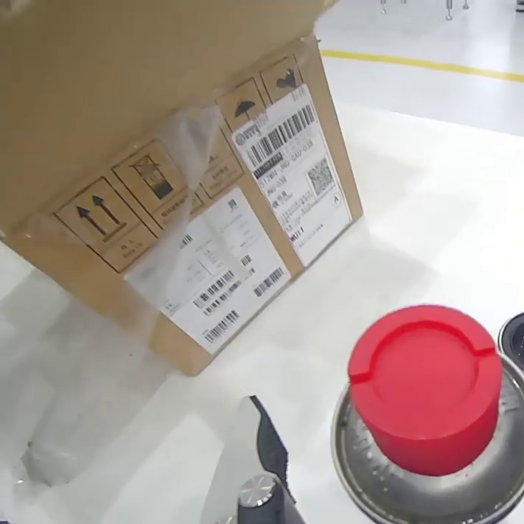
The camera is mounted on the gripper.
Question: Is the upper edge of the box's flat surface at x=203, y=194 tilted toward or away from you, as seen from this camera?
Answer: Toward me.

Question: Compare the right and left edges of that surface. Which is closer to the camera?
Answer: The left edge.

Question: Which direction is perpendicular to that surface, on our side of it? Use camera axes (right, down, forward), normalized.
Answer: [0.64, 0.33, -0.70]

